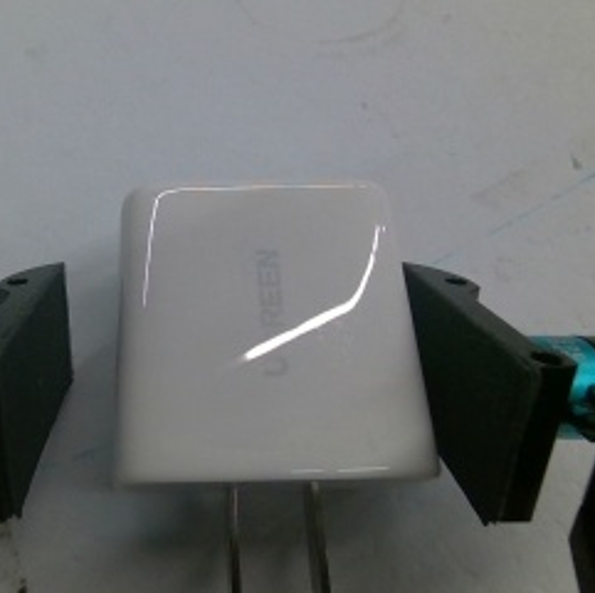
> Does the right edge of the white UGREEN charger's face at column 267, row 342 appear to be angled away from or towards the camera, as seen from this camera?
Away
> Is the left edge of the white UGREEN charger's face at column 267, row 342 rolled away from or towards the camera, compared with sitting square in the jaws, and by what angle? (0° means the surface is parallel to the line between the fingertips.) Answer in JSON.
{"direction": "towards", "degrees": 1}
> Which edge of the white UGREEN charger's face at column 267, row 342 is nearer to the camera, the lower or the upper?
Lower
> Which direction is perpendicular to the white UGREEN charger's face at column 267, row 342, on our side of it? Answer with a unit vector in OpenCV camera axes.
(0.21, -0.36, -0.91)
